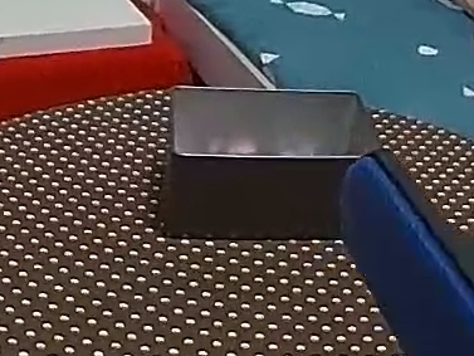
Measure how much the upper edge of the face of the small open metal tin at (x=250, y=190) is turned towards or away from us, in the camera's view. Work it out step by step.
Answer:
Normal (right, down, forward): [0.09, 0.57, -0.82]
Result: 36 degrees towards
